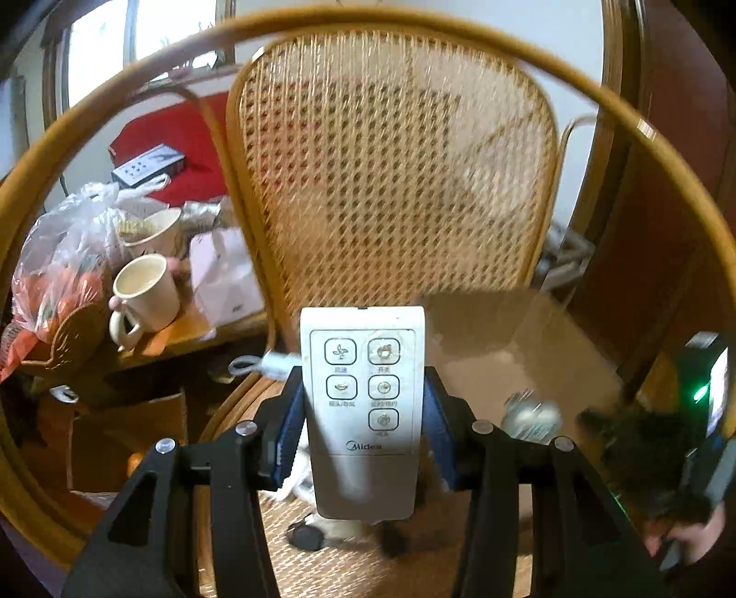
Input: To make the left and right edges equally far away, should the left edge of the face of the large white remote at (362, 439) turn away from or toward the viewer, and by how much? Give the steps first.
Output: Normal (right, down, forward): x=0.03, y=-0.09, z=-1.00
Result: 0°
